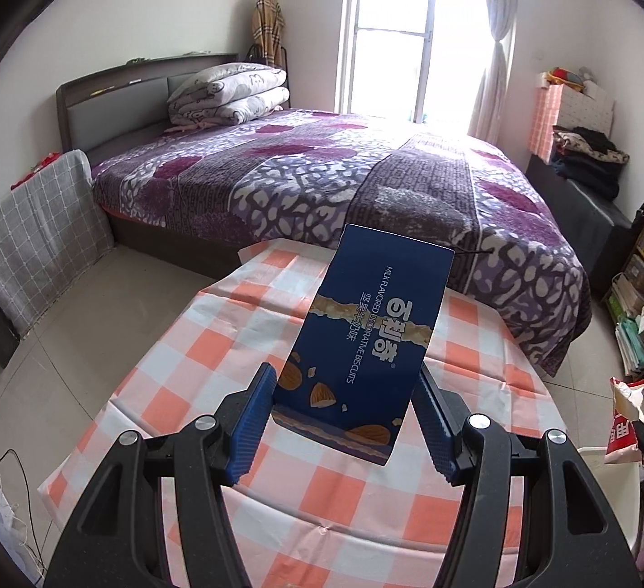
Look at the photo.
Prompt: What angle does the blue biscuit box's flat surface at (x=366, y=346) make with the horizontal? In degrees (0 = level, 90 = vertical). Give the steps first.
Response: Normal (right, down, forward): (-0.20, -0.37, -0.91)
Up: (0.02, -0.71, -0.70)
Result: 27°

